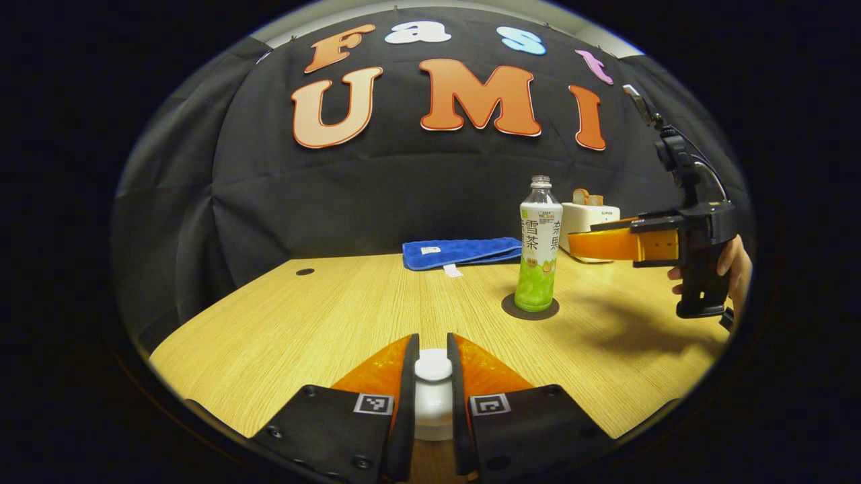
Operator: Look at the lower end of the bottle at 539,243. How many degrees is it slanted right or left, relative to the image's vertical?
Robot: Left by 3°
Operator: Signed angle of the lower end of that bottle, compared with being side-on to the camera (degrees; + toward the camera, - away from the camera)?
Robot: -20
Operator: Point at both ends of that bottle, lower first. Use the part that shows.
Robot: 530,311 and 539,175
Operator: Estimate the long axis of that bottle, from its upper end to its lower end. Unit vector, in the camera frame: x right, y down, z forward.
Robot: [0.11, 0.95, 0.29]
